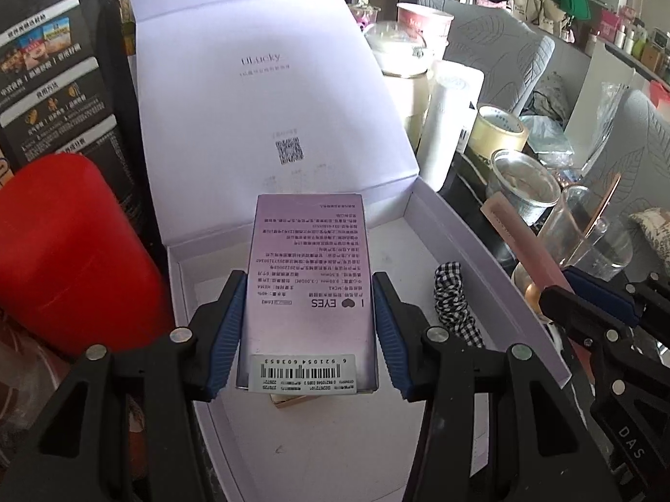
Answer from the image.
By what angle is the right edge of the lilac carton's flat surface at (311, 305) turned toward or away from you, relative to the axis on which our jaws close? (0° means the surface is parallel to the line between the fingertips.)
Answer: 0°
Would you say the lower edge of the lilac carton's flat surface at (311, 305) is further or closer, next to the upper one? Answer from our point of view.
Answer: Closer
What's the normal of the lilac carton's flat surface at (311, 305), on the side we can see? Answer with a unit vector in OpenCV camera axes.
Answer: (0.09, -0.49, -0.87)
